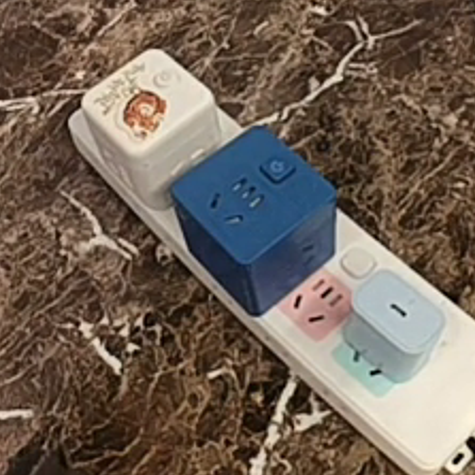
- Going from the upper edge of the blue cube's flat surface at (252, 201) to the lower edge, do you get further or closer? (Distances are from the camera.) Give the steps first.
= Normal (right, down, forward): x=-0.12, y=-0.50, z=-0.86
Result: Closer.
